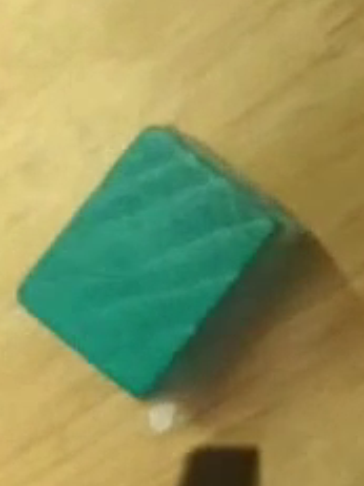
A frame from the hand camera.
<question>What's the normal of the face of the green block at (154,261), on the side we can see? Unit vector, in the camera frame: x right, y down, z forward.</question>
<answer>[-0.21, -0.04, -0.98]</answer>
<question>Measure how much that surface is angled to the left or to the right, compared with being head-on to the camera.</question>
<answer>13° to the left</answer>
